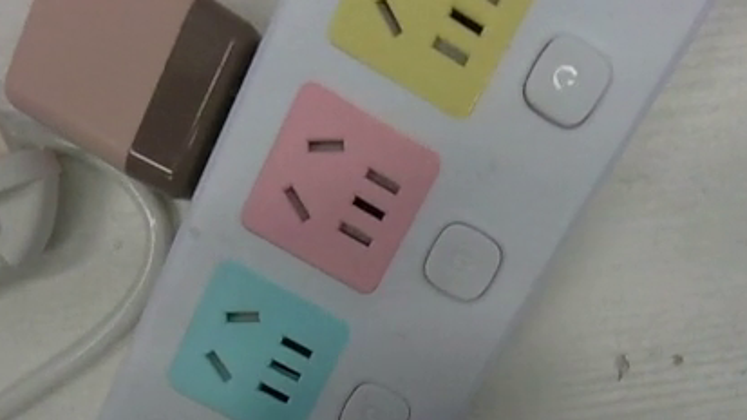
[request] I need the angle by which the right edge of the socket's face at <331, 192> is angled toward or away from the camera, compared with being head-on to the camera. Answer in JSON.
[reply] {"direction": "toward", "degrees": 7}
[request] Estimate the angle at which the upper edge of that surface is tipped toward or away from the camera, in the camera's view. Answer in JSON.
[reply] {"direction": "none", "degrees": 0}
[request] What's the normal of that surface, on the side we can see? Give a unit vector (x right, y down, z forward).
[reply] [-0.07, 0.02, -1.00]
